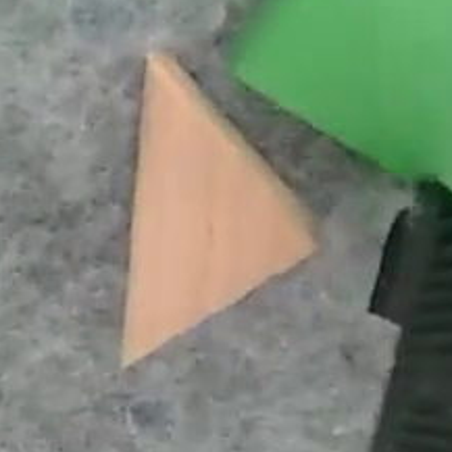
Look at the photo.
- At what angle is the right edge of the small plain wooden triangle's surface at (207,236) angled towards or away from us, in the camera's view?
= towards by 2°
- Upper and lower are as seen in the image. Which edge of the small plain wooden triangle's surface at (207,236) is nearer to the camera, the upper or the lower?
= upper
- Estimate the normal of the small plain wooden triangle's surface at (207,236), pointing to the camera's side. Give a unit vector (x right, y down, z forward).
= (-0.01, 0.55, -0.84)
